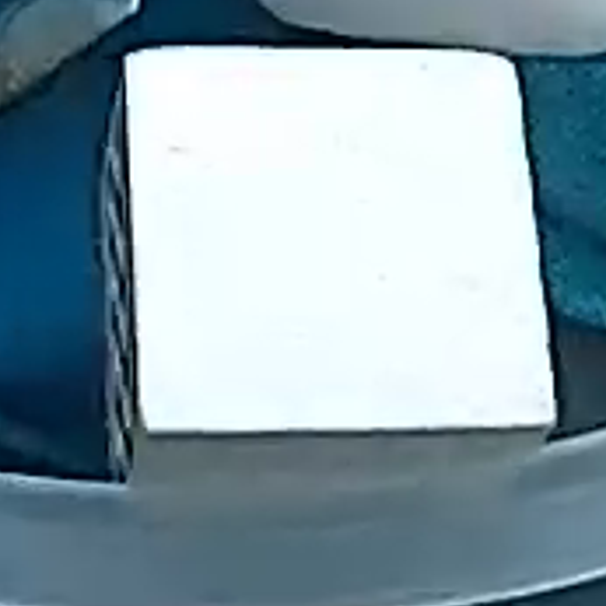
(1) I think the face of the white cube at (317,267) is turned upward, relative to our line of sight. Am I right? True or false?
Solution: true
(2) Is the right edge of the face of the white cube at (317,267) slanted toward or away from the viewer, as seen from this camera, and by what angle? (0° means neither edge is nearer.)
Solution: away by 7°
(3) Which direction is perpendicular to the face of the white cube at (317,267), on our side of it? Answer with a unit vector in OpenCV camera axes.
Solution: x=0.12, y=-0.29, z=-0.95
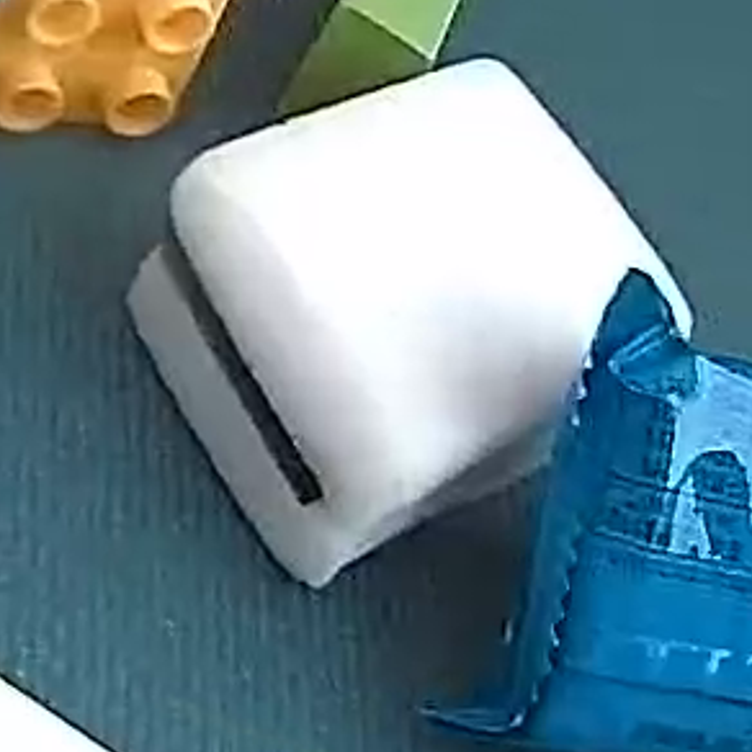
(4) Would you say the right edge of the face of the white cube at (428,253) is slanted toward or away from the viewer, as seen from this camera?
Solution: away
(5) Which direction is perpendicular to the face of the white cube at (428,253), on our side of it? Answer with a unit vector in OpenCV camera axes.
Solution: x=0.47, y=-0.48, z=-0.74
